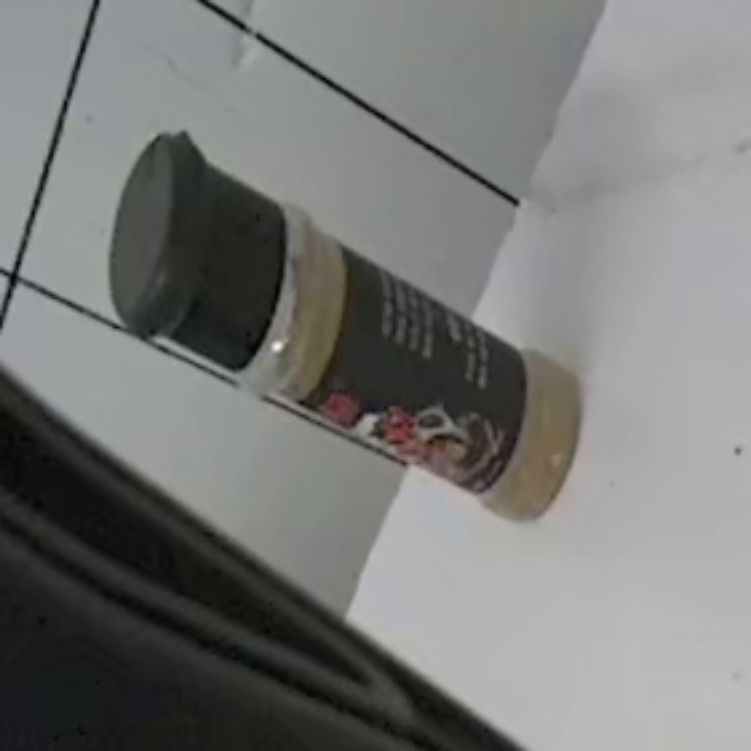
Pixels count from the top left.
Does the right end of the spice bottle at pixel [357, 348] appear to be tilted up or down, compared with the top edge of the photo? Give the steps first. Ends: right [571, 464]; left [117, 218]
Result: Down
